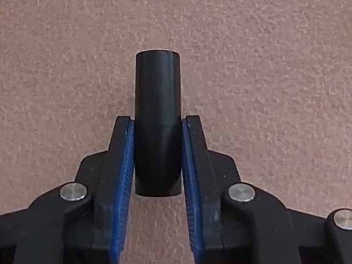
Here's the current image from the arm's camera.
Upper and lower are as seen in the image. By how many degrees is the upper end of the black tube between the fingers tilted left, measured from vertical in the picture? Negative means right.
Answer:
1
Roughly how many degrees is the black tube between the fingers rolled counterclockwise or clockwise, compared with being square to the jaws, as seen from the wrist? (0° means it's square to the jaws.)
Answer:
1° counterclockwise
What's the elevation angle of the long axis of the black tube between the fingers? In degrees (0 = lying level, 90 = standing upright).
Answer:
2°
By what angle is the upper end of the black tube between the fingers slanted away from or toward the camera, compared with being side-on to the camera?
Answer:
5° away from the camera
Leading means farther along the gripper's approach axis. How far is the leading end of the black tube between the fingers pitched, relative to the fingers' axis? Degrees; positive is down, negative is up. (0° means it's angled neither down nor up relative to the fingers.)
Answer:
-56
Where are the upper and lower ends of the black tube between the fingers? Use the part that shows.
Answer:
x=157, y=50 and x=159, y=197
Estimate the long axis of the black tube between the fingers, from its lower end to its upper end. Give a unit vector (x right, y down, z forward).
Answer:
x=-0.02, y=-1.00, z=0.06
